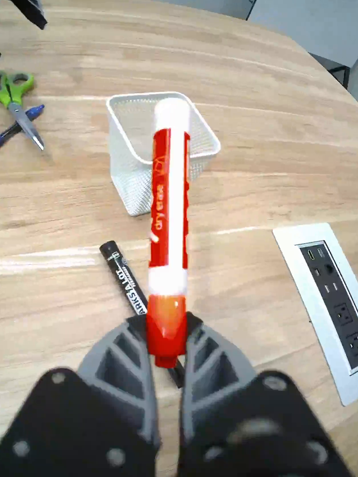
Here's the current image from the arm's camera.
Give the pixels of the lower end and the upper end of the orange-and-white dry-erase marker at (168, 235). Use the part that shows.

(165, 367) and (171, 97)

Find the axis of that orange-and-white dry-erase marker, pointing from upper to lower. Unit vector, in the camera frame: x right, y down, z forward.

(-0.01, 0.97, -0.23)

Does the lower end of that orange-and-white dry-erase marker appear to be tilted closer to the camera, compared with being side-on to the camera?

Yes.

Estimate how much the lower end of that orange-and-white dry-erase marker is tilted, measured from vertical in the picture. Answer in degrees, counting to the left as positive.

1

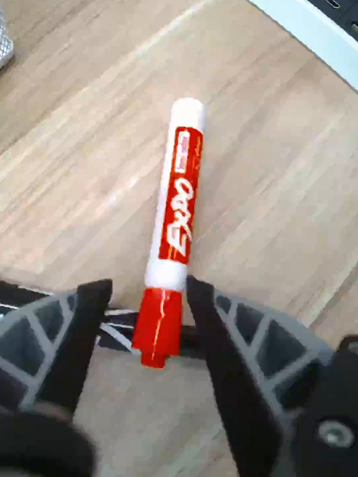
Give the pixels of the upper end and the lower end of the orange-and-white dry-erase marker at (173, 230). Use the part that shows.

(190, 98) and (154, 367)

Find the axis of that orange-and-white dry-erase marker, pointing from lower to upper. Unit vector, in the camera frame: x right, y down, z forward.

(0.12, -0.92, 0.37)

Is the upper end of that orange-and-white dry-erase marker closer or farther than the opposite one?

Farther.

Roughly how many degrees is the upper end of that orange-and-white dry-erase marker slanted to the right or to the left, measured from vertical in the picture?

Right by 8°.

